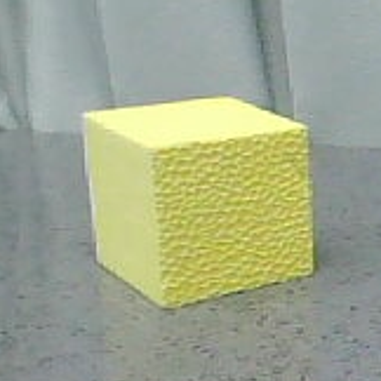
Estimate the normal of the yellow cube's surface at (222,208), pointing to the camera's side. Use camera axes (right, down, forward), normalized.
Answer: x=0.41, y=0.24, z=-0.88
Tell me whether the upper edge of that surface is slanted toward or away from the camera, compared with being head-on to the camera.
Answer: Toward the camera
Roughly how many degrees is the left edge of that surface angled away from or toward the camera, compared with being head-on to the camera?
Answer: 27° toward the camera
